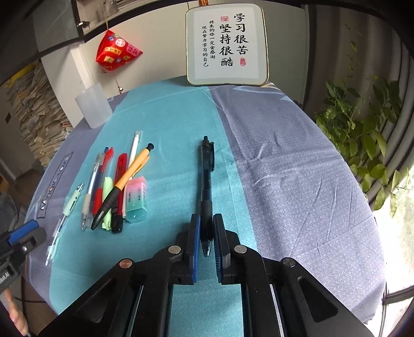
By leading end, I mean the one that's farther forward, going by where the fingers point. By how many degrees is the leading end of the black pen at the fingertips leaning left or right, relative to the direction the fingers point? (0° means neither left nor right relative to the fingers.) right by 1 degree
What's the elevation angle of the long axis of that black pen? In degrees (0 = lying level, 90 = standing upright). 2 degrees
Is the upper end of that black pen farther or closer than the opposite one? farther
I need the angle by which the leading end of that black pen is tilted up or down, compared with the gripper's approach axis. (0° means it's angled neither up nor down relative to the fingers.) up by 35 degrees
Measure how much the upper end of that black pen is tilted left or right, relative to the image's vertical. right by 1 degree
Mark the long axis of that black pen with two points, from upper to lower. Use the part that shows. [207, 136] and [206, 256]
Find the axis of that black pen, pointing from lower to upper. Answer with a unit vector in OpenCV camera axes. [0.01, -0.73, 0.69]
